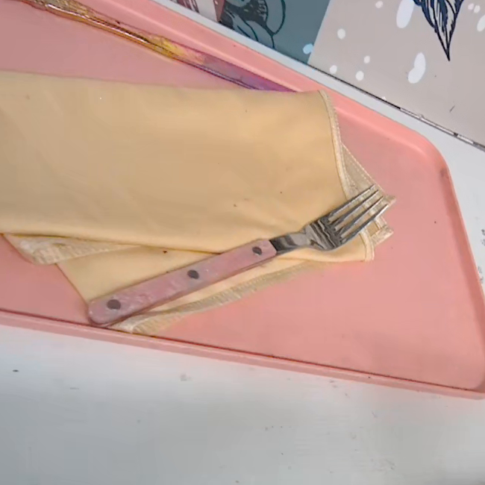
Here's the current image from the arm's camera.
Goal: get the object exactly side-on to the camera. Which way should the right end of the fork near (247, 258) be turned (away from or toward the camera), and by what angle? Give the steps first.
Ends: right (393, 205); left (88, 315)
Axis, left to right (right, down, forward): x=0.75, y=-0.25, z=0.61
Result: turn it 41° toward the camera

